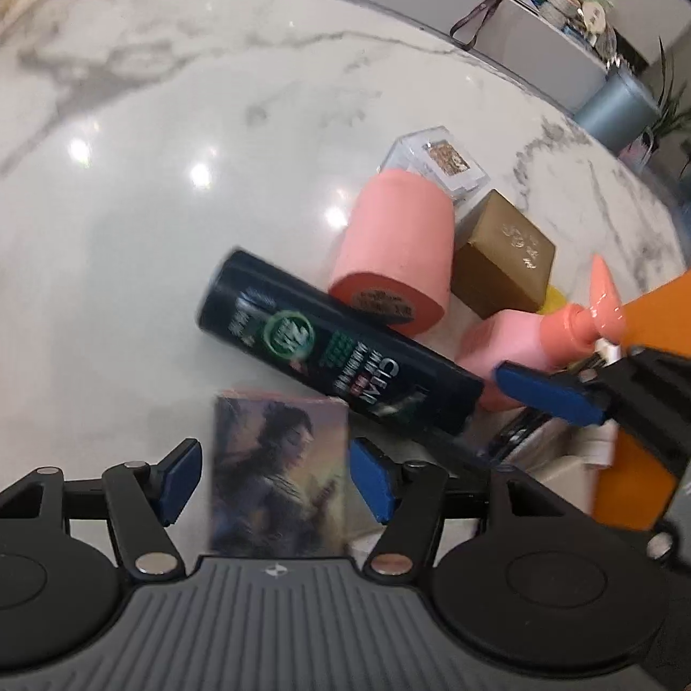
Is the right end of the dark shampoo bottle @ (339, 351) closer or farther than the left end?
Farther
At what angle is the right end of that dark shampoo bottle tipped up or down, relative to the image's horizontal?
Down by 29°
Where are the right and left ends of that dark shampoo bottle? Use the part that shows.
(466, 423) and (210, 281)
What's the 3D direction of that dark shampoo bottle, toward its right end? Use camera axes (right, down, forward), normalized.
x=0.86, y=0.48, z=0.18
